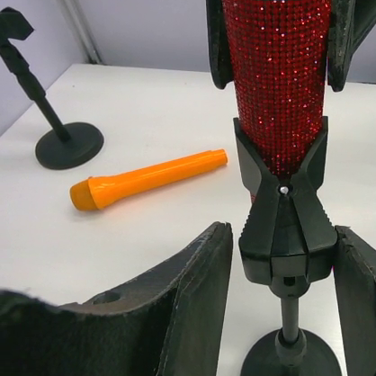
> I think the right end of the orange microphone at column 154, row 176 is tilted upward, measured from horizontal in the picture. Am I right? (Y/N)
Y
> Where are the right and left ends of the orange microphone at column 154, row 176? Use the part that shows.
column 226, row 155 and column 71, row 200
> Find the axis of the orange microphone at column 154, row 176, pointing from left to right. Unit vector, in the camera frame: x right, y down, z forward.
[0.95, -0.31, 0.08]
